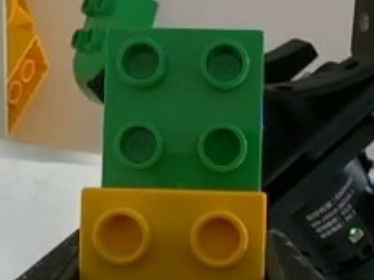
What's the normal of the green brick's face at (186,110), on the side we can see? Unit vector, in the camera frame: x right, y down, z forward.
x=-0.05, y=-0.10, z=-0.99
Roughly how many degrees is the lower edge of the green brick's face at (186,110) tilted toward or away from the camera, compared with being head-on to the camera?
8° toward
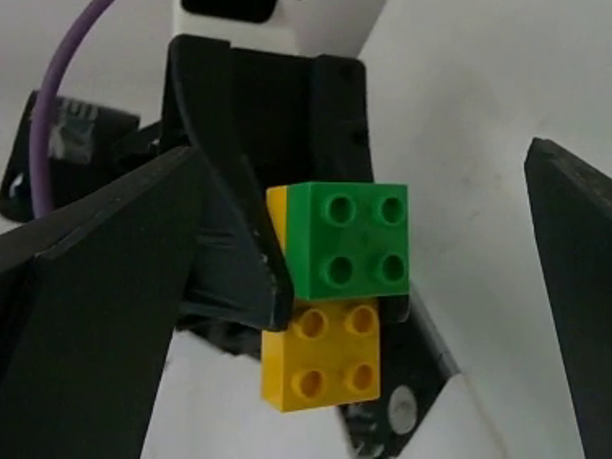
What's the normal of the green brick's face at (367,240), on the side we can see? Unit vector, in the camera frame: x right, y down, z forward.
x=0.24, y=0.12, z=-0.96
